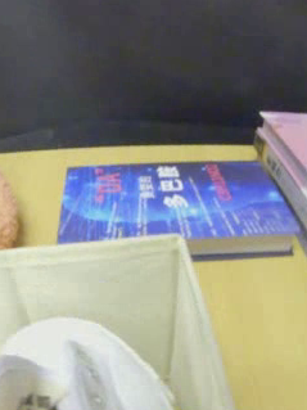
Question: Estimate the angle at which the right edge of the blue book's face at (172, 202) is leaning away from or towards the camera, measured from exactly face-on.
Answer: Away by 4 deg

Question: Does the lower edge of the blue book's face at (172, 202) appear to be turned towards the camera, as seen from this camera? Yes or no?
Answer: Yes

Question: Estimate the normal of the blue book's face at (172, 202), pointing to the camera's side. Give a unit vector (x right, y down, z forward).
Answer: (0.01, -0.80, -0.60)

